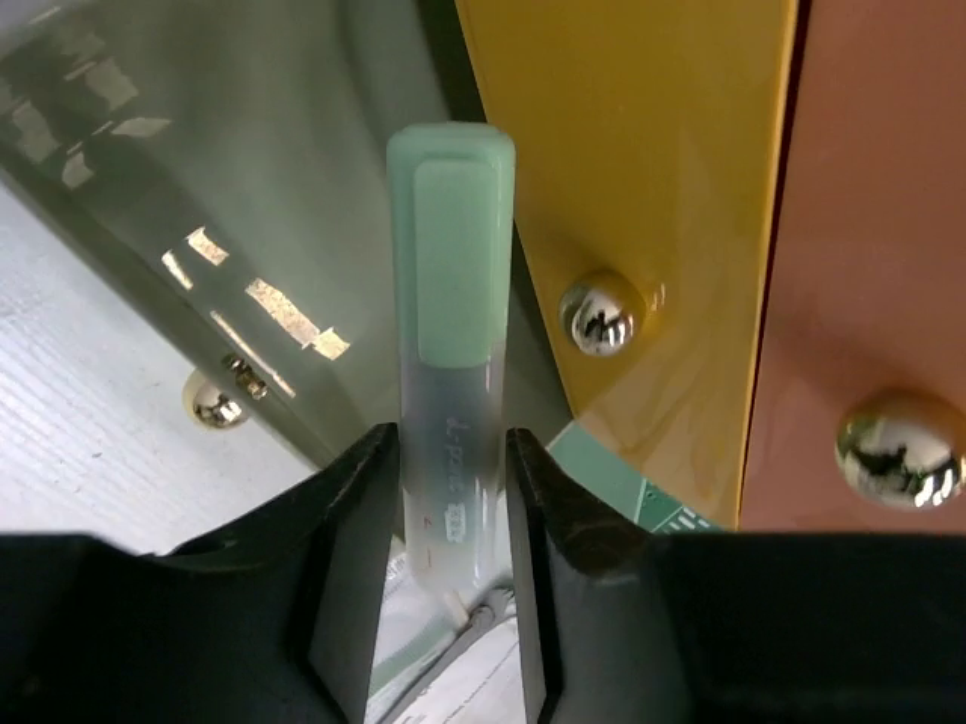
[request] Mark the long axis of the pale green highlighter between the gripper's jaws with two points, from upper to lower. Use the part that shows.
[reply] (452, 123) and (449, 605)
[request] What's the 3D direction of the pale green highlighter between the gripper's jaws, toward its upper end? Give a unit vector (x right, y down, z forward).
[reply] x=0.03, y=-0.87, z=-0.50
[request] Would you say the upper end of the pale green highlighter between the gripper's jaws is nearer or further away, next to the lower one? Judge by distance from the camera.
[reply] nearer
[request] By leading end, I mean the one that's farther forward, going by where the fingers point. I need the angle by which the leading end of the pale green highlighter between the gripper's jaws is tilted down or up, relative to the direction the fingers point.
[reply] up by 70 degrees
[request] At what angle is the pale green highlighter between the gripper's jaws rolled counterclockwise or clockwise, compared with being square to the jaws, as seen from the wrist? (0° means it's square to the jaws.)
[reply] clockwise by 2 degrees
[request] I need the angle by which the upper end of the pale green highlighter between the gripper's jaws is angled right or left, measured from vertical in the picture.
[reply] 0 degrees
